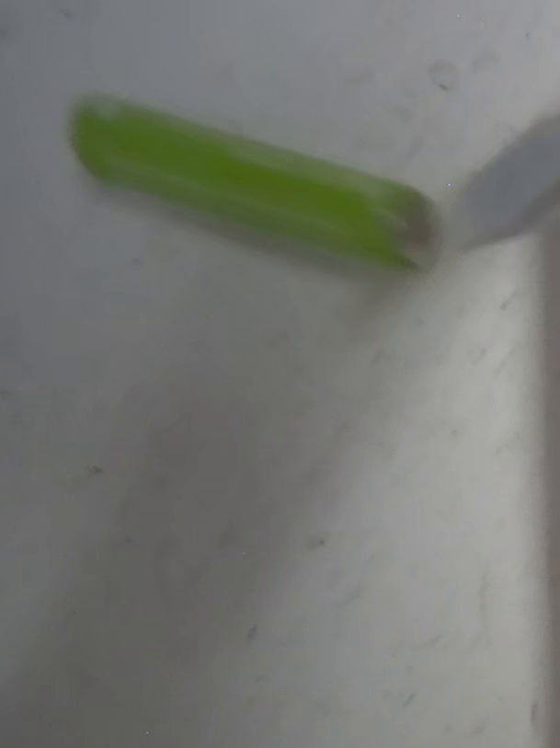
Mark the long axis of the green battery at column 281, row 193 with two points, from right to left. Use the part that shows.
column 439, row 239 and column 70, row 130
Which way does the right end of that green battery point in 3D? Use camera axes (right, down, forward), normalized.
[0.85, 0.18, -0.49]
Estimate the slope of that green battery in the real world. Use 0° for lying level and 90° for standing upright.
5°
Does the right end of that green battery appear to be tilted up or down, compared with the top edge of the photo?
down
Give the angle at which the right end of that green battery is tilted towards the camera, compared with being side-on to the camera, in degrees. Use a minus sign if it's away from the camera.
31
